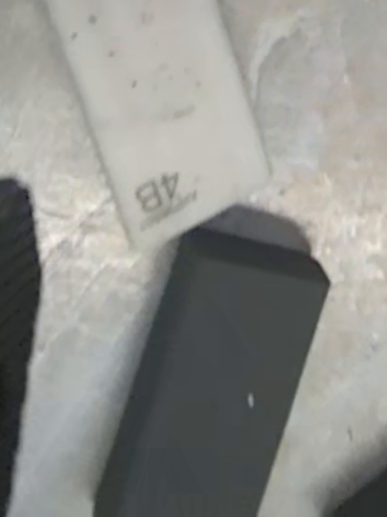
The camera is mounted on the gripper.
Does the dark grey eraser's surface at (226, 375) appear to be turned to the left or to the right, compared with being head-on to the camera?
Right

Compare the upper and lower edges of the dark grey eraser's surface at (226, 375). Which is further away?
Lower

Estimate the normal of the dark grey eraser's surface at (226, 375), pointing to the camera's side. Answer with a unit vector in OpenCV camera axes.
x=0.21, y=0.49, z=-0.85

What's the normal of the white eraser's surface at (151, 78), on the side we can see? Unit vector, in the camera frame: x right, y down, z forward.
x=0.22, y=0.51, z=-0.83

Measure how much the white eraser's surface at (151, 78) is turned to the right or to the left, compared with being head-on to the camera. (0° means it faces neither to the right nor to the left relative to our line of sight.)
11° right

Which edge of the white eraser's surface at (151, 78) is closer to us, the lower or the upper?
Upper

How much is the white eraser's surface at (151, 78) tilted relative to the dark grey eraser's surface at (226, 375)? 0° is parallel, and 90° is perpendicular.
1°

